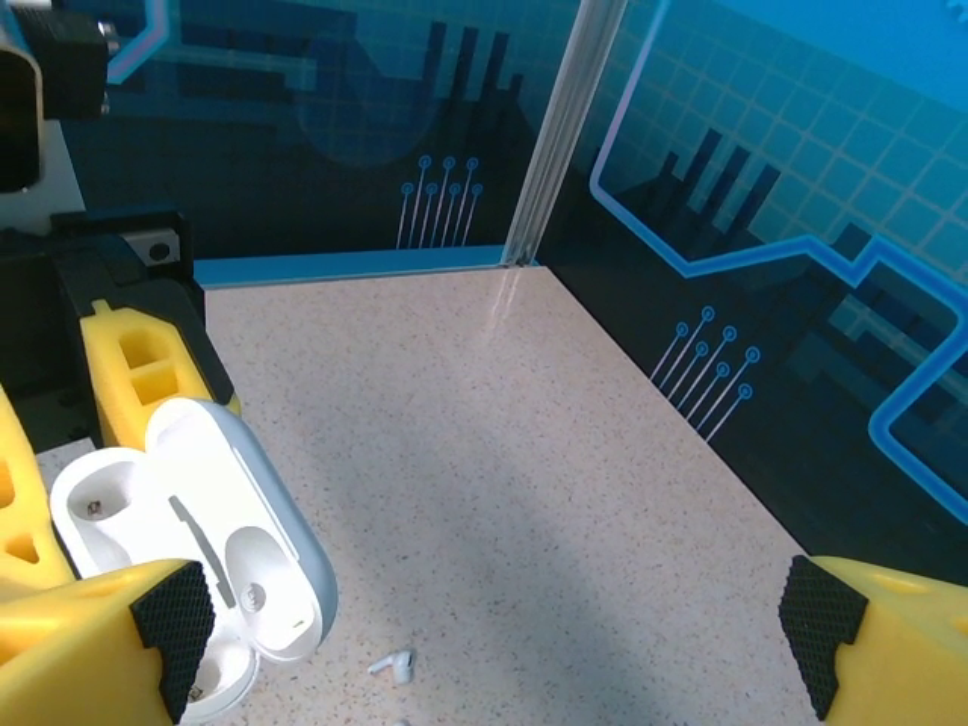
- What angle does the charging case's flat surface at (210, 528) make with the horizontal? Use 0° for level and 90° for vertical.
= 58 degrees
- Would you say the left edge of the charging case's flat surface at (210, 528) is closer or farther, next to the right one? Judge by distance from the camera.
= Farther
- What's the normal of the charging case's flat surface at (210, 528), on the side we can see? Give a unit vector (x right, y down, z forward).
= x=-0.30, y=-0.01, z=-0.95
